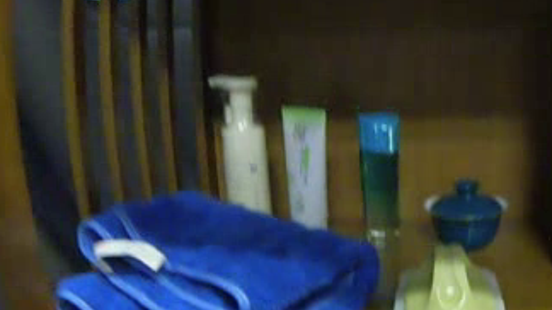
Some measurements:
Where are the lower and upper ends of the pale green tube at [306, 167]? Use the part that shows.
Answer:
[310, 228] and [303, 105]
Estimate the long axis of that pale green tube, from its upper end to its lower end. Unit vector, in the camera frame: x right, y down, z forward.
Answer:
x=0.04, y=0.99, z=0.12
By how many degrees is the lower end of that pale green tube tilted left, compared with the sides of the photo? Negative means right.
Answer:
-3
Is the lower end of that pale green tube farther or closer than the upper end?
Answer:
farther
